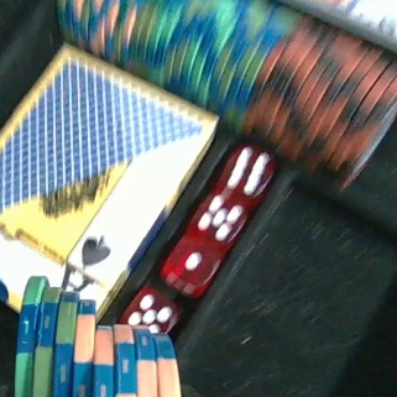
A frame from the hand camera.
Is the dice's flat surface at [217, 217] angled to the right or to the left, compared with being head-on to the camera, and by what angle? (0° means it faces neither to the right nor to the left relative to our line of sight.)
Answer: Right by 14 degrees.
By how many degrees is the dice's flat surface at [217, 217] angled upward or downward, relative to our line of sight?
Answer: Up by 6 degrees.
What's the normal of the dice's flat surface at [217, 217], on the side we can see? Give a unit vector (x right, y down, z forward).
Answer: [0.21, -0.14, -0.97]
